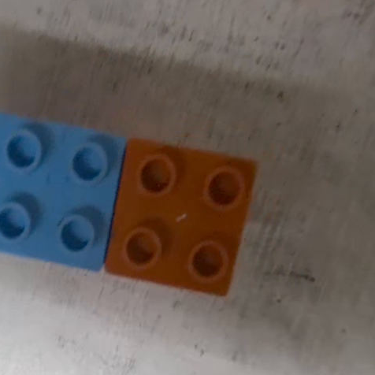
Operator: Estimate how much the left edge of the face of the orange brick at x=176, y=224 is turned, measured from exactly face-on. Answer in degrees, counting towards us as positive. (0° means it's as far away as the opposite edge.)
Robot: 9
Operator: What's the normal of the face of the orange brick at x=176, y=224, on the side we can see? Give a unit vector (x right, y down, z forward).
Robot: [0.17, -0.03, -0.98]
